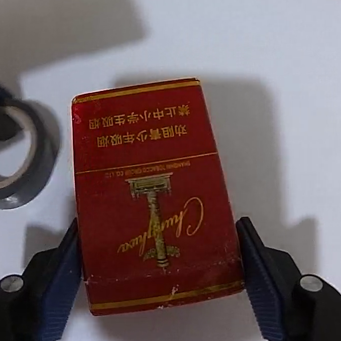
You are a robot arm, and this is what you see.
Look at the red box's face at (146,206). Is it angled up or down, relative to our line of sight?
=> up
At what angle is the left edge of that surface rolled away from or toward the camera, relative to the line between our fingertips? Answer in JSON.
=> {"direction": "none", "degrees": 0}
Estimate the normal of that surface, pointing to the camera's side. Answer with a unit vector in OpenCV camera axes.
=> x=0.03, y=-0.28, z=-0.96
